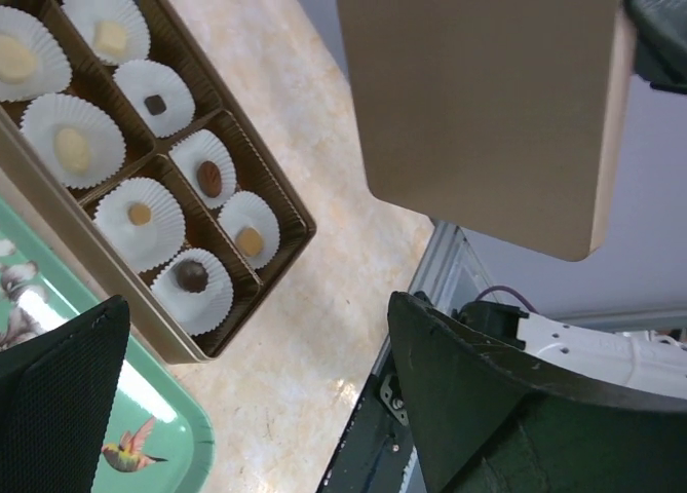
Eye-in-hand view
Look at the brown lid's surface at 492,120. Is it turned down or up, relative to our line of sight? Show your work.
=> Normal (right, down, forward): x=-0.60, y=0.55, z=-0.58
Result: Down.
